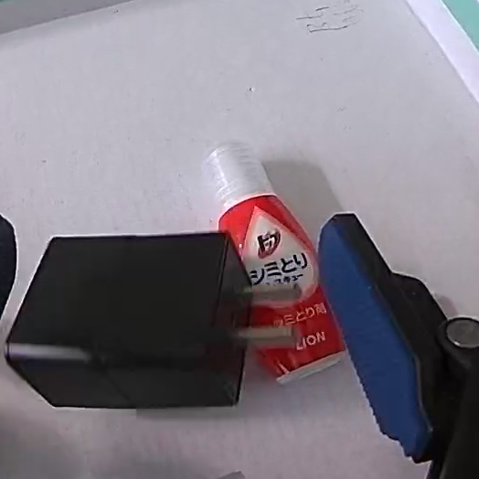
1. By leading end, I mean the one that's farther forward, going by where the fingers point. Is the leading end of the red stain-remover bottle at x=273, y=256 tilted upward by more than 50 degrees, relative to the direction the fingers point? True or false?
false
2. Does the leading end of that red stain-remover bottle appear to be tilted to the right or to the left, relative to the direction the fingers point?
to the left
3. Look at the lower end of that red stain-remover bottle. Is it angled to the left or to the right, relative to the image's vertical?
to the right
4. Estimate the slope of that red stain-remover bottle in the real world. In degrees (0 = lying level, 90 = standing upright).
5 degrees
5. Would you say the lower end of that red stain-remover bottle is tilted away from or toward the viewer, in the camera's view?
toward the viewer
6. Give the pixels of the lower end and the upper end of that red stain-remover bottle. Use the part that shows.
x=323, y=367 and x=222, y=144
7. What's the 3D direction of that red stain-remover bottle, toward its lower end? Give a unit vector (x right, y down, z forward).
[0.36, 0.85, -0.38]
